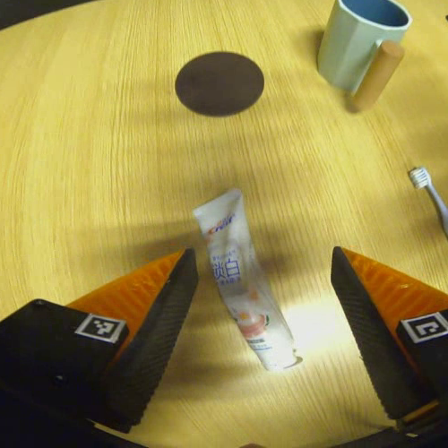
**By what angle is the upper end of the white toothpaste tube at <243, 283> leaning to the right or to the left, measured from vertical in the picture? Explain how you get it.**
Ends: upper <209, 194>; lower <285, 368>
Result: To the left by 23°.

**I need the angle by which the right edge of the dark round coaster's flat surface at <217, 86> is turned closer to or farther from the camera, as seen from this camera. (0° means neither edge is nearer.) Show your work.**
Normal (right, down, forward): (-0.03, -0.12, -0.99)
Result: Closer to the camera by 3°.

